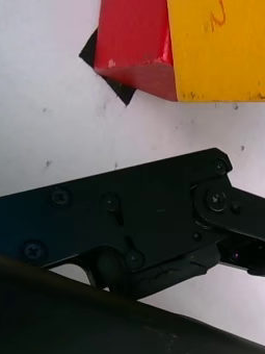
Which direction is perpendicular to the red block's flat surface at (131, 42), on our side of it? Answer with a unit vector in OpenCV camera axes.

(-0.81, -0.12, -0.58)

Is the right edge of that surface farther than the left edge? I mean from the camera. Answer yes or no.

no

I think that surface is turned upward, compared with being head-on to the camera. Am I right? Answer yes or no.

yes

